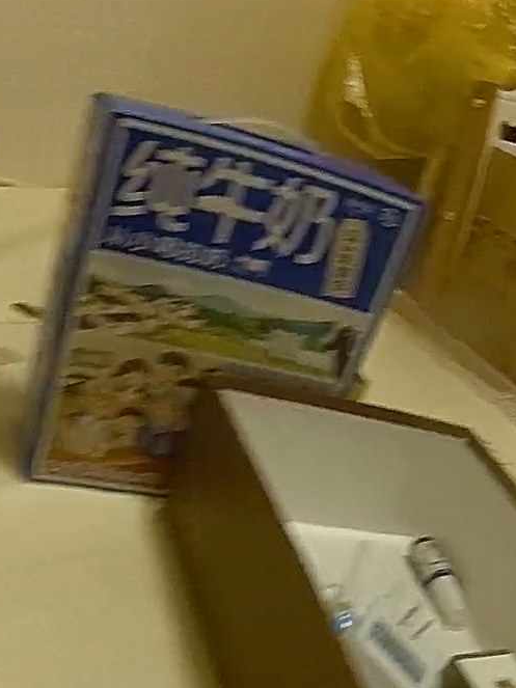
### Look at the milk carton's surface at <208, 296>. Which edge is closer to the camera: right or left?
Left

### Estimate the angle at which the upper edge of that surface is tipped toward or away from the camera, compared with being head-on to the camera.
Toward by 22 degrees

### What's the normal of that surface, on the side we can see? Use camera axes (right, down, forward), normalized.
[0.29, 0.42, -0.86]

